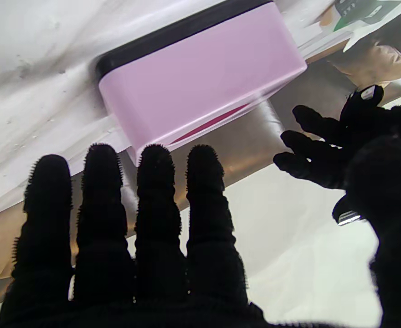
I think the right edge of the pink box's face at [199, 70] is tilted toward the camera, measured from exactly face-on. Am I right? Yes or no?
No
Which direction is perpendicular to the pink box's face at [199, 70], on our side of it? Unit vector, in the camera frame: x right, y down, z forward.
x=0.31, y=-0.05, z=-0.95
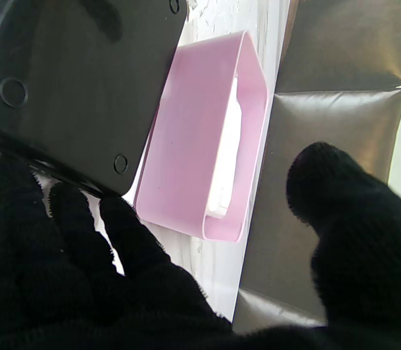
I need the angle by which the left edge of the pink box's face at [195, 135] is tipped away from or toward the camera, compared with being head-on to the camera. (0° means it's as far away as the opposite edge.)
23 degrees away
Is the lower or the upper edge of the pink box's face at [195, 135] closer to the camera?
Lower
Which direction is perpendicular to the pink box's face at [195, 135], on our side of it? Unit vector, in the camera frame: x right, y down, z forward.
x=-0.35, y=-0.21, z=-0.91
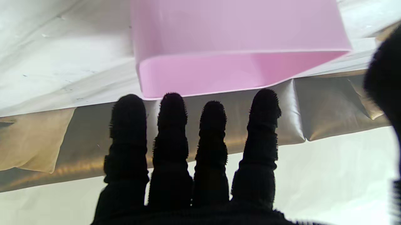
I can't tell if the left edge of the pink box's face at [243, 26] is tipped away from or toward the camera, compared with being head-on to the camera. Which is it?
Toward
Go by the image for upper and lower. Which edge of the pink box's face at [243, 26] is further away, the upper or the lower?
Upper
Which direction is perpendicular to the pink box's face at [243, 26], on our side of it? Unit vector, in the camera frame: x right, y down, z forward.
x=0.28, y=-0.14, z=-0.95
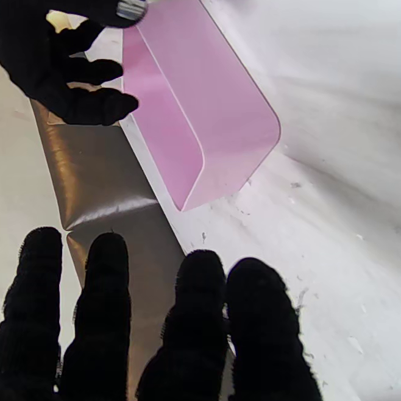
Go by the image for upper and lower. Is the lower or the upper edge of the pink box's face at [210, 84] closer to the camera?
Lower
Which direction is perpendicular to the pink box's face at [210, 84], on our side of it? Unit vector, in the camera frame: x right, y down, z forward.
x=0.26, y=-0.38, z=-0.89
